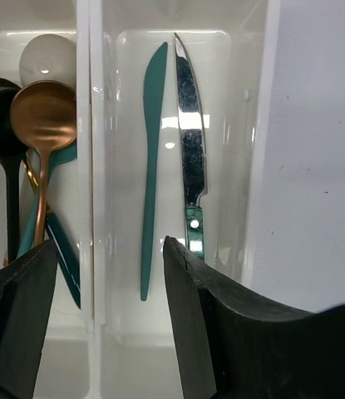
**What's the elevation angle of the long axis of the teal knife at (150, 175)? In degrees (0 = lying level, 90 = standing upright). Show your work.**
Ends: upper (156, 42); lower (144, 300)
Axis, lower to upper (right, down, forward): [0.06, -0.98, -0.19]
Up: [0.10, 0.21, -0.97]
Result: 1 deg

